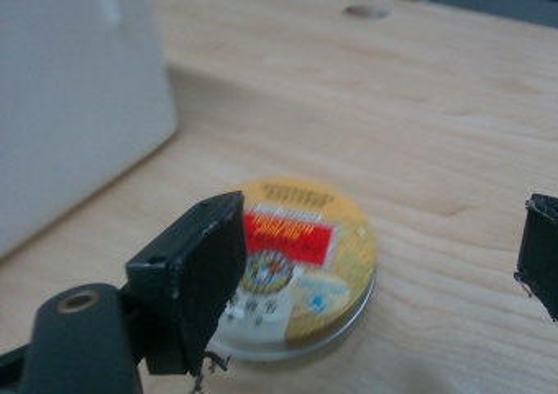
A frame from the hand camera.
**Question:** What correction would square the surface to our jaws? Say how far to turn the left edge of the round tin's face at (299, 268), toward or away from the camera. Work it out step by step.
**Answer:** Normal (right, down, forward): x=-0.06, y=-0.72, z=-0.69
Line between the fingertips: x=0.98, y=0.01, z=-0.18
Result: turn it away from the camera by 4 degrees

